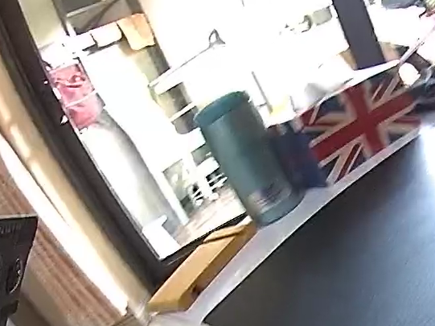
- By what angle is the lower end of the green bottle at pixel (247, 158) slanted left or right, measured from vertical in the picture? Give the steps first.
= Ends: lower (282, 217); upper (215, 99)
Result: right by 30 degrees
